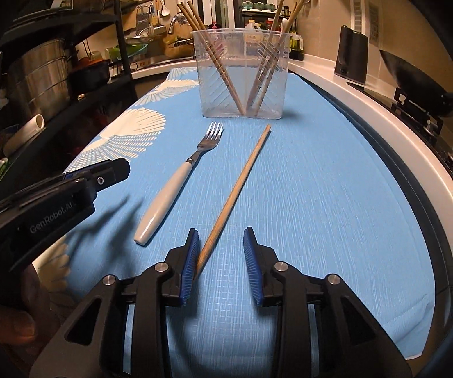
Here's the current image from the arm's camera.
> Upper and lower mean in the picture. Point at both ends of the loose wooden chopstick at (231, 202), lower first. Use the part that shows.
(192, 278) and (268, 124)
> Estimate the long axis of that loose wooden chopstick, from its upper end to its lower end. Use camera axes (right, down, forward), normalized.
x=-0.37, y=0.68, z=-0.63
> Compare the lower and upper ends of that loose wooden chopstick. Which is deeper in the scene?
The upper end
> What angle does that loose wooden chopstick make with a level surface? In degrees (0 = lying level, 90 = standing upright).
0 degrees
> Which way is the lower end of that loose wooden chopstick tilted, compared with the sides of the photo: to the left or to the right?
To the left
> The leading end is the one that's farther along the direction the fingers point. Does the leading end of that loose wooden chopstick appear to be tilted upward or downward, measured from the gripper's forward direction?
Upward
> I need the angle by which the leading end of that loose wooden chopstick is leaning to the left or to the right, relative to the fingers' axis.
To the right by 27 degrees
